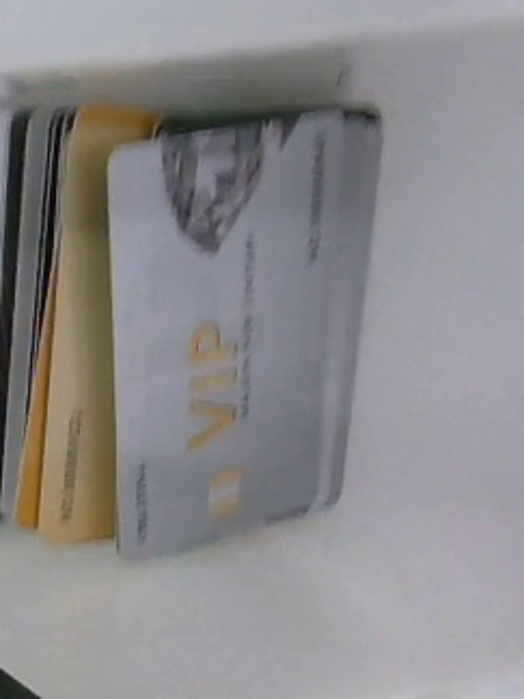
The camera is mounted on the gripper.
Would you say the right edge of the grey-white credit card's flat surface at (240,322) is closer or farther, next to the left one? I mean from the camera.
Farther.

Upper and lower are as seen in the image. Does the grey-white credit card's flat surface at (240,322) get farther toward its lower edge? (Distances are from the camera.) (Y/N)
Y

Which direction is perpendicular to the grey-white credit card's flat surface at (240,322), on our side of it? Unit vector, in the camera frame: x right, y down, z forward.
x=0.61, y=0.21, z=-0.76

